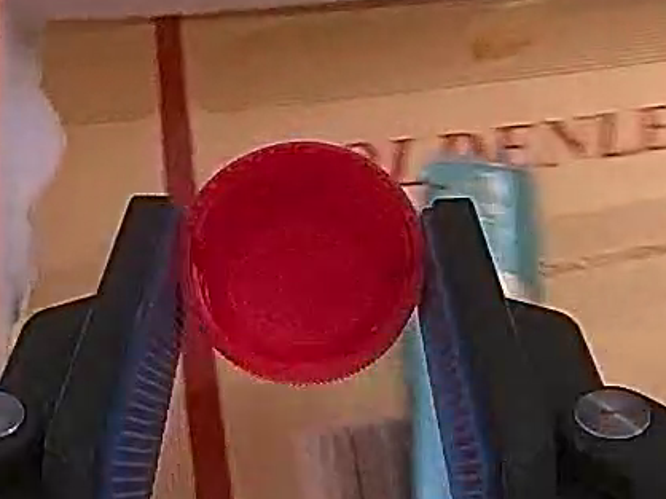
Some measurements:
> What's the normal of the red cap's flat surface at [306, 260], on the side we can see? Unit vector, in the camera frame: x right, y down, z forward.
[0.16, -0.16, -0.97]
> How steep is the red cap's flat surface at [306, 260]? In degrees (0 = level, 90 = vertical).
16 deg
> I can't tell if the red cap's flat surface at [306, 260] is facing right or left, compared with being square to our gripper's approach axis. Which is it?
right
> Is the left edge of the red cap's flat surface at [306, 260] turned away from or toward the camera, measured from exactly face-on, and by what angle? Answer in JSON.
{"direction": "toward", "degrees": 8}
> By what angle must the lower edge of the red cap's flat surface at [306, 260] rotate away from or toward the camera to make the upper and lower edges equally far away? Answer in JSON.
{"turn": "away", "degrees": 8}
